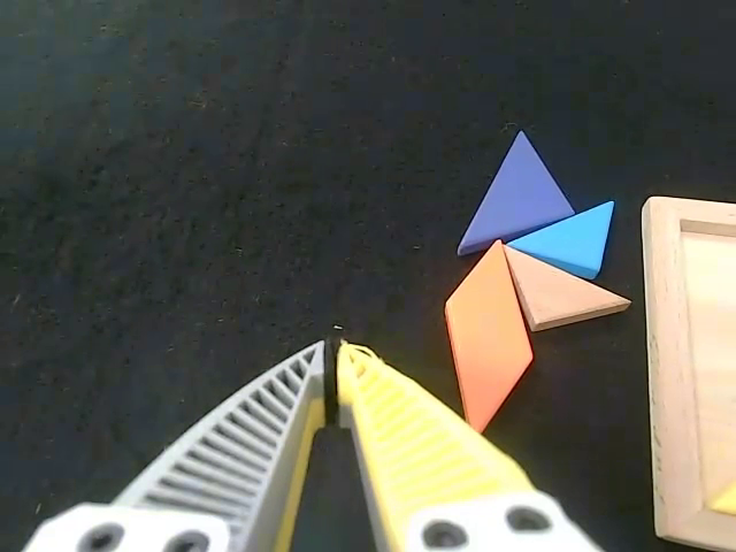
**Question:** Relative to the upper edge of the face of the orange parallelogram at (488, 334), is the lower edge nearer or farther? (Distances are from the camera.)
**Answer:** nearer

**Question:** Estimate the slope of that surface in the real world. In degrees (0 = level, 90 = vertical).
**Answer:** 0°

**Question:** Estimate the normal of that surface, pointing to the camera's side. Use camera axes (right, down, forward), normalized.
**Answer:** x=-0.07, y=-0.49, z=-0.87

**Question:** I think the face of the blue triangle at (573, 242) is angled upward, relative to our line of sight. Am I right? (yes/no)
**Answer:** yes

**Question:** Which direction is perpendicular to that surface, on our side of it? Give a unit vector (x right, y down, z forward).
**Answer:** x=-0.07, y=-0.49, z=-0.87

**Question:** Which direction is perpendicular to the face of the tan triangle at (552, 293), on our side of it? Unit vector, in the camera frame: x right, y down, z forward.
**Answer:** x=-0.03, y=-0.48, z=-0.88

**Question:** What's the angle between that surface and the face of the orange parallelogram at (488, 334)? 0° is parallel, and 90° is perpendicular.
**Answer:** 2°

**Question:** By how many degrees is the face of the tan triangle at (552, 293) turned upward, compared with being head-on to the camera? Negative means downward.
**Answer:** 28

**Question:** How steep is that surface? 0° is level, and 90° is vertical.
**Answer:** 2°

